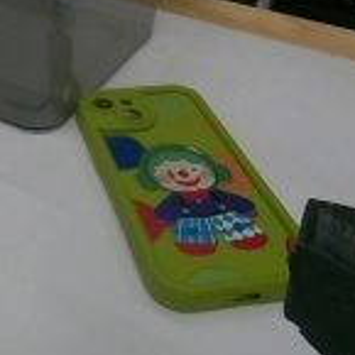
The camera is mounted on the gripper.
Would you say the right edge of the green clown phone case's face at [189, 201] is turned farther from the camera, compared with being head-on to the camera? yes
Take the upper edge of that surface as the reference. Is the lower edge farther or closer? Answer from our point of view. closer
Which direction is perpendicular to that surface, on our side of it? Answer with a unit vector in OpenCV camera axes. (0.21, -0.74, -0.63)
